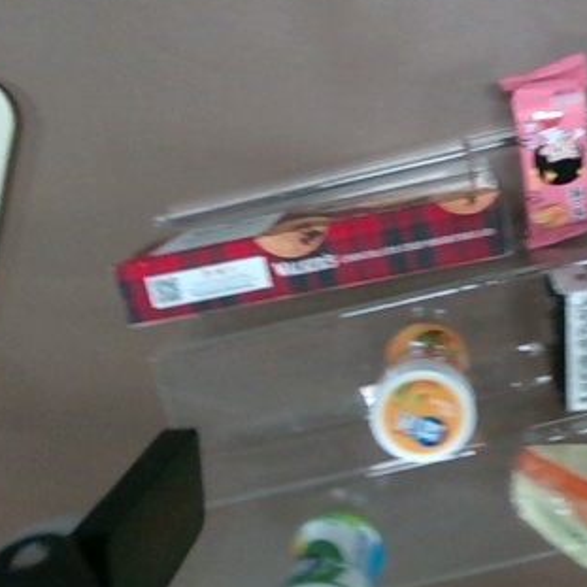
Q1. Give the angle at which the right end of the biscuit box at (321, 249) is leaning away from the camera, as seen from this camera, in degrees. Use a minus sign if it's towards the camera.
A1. -13

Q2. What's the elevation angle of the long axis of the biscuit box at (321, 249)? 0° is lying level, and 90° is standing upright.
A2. 0 degrees

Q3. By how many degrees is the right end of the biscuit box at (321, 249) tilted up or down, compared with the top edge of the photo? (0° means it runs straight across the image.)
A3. 11 degrees up

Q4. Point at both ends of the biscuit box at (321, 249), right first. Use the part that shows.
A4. (505, 214) and (118, 288)

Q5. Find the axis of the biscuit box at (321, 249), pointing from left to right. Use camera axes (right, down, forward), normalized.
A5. (0.95, -0.17, -0.26)

